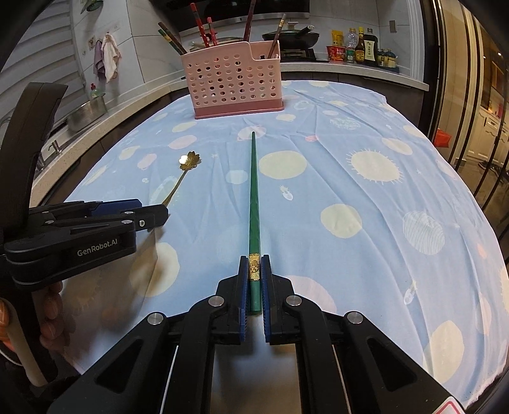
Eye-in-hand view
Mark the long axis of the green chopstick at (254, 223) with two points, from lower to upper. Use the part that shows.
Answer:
(255, 314) and (253, 131)
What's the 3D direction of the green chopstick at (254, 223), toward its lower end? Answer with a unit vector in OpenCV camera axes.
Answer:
(0.00, 0.68, -0.74)
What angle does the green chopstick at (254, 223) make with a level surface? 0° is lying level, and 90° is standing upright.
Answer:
3 deg
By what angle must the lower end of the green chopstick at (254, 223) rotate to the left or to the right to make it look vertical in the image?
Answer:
0 deg
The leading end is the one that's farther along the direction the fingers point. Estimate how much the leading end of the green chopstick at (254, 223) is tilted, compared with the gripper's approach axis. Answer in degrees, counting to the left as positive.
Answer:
1
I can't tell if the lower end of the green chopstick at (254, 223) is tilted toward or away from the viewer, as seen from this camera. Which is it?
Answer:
toward
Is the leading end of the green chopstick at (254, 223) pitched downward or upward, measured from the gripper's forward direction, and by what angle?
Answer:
30 deg up
